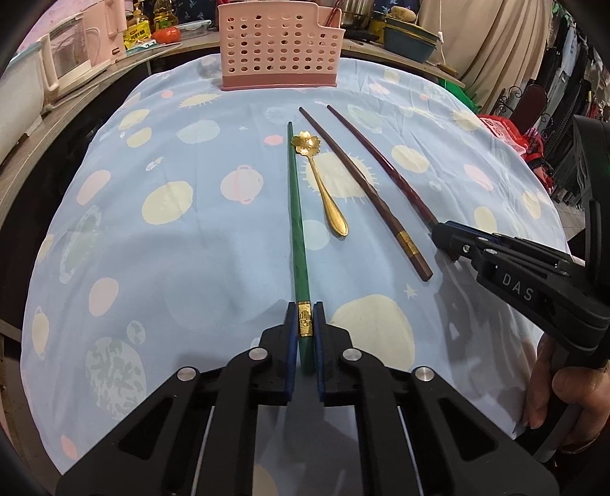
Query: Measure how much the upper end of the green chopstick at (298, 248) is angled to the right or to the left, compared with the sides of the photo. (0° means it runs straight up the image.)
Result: Left by 5 degrees
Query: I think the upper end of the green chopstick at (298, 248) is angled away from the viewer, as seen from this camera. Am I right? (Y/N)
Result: Y
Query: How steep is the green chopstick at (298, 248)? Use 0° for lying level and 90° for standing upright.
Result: 2 degrees
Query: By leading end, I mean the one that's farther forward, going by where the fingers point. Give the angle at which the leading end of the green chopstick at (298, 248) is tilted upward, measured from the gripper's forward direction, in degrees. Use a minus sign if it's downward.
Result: 41
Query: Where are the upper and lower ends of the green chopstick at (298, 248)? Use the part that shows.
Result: (289, 122) and (309, 375)
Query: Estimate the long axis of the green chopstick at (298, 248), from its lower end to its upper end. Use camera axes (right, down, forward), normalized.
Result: [-0.08, -0.84, 0.54]
